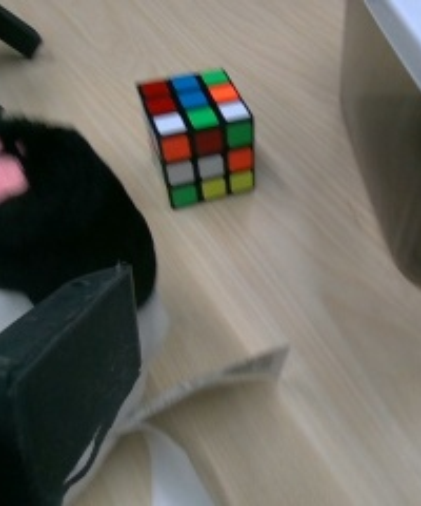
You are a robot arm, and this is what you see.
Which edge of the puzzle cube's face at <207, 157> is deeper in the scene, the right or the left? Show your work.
Normal (right, down, forward): (0.27, 0.73, -0.63)
Result: The right edge
